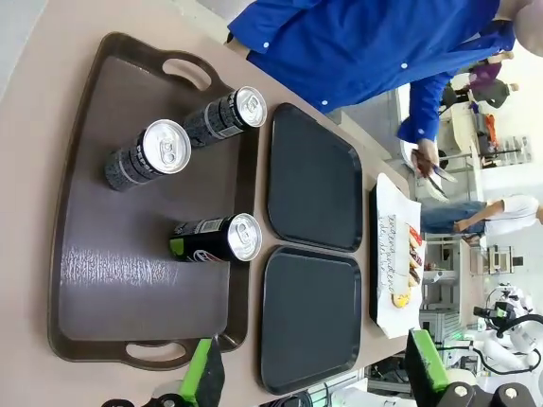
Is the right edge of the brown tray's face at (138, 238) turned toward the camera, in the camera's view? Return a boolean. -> false
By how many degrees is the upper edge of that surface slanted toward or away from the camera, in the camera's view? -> away by 4°
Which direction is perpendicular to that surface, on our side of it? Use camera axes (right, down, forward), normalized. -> x=0.74, y=-0.13, z=-0.66
